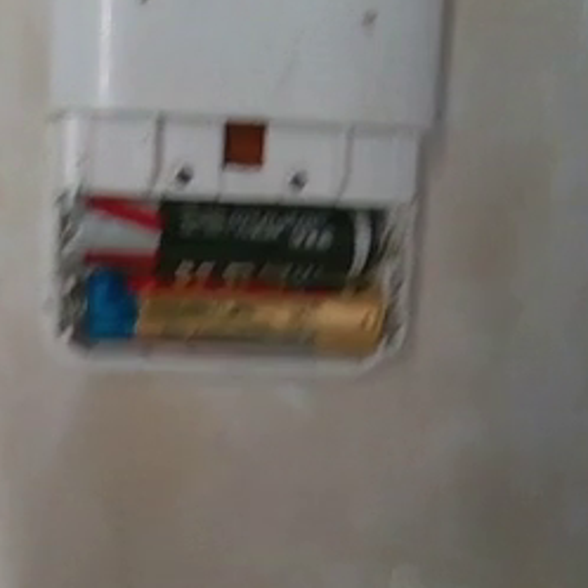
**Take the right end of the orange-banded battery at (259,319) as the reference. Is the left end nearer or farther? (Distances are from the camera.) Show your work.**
Ends: left (137,312); right (385,326)
Axis, right to left (right, down, forward): x=-0.96, y=-0.07, z=-0.28
Result: Nearer

